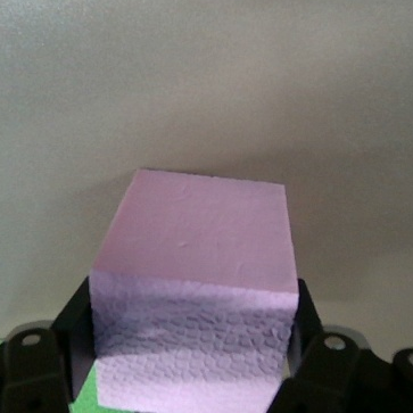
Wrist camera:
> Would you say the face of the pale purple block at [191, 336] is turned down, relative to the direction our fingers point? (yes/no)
Yes.
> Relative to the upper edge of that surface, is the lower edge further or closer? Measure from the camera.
Further.
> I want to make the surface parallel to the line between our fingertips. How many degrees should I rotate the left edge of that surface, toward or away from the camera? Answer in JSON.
{"turn": "toward", "degrees": 4}
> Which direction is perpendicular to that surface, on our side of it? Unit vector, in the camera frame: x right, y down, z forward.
[-0.09, 0.49, -0.87]
